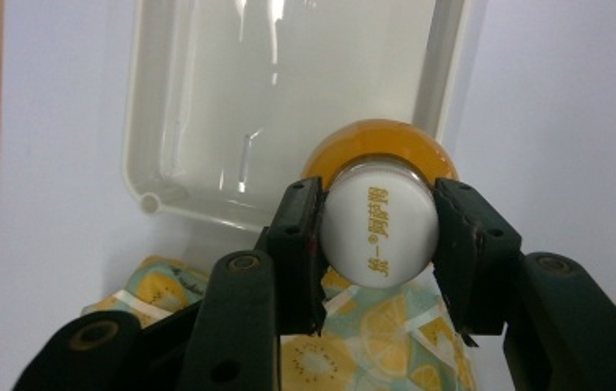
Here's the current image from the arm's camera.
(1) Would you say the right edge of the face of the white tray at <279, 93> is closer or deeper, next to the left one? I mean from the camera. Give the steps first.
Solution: Normal (right, down, forward): [-0.18, 0.14, -0.97]
Result: closer
